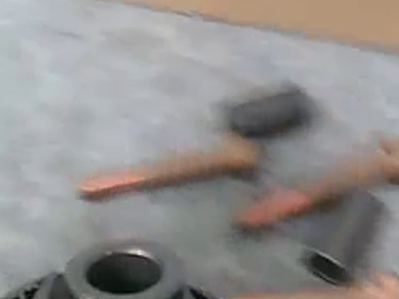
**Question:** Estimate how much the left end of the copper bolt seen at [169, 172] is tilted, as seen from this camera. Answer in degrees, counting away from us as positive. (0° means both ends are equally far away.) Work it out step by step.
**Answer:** Ends: left [78, 192]; right [261, 152]
Axis, right to left (right, down, forward): [-0.98, 0.21, 0.01]
Result: 3

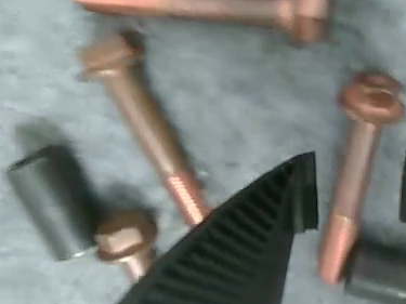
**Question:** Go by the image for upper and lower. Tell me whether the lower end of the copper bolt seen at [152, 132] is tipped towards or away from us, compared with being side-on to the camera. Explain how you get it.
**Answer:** Ends: lower [203, 220]; upper [99, 41]
Axis, upper to lower (right, down, forward): [0.45, 0.83, 0.32]
Result: away

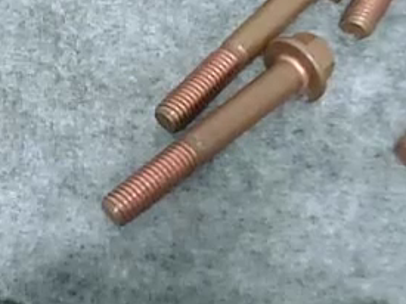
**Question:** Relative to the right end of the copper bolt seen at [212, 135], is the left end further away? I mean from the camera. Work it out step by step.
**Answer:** Ends: left [109, 216]; right [327, 44]
Axis, right to left (right, down, forward): [-0.72, 0.58, -0.38]
Result: no

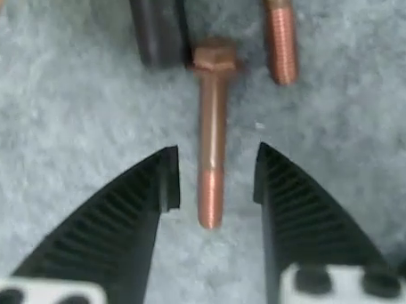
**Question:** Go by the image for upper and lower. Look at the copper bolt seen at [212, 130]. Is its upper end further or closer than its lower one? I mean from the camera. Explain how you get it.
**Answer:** Ends: upper [215, 37]; lower [210, 228]
Axis, lower to upper (right, down, forward): [0.01, -0.85, -0.52]
Result: closer

